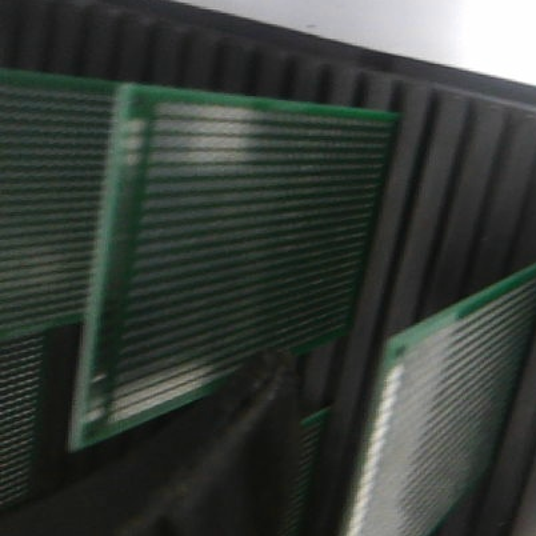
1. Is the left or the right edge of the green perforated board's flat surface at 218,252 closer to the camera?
Left.
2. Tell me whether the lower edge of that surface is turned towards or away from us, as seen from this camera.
Away.
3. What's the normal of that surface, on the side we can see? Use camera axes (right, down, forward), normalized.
(0.73, 0.34, -0.60)
